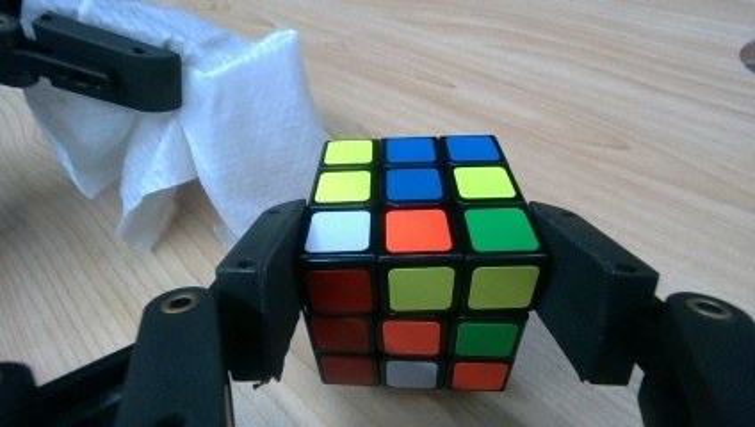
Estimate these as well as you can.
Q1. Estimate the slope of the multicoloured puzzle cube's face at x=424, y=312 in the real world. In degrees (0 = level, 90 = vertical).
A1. 76°

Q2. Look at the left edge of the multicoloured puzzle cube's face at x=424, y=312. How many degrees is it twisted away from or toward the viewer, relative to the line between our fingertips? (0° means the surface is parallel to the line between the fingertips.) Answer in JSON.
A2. {"direction": "away", "degrees": 2}

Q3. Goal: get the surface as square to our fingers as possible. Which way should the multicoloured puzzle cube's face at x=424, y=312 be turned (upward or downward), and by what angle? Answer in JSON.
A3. {"turn": "up", "degrees": 20}

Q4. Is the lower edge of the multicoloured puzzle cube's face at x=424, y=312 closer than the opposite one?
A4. no

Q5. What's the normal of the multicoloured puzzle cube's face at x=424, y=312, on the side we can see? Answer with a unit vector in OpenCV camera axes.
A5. [-0.03, 0.62, -0.78]

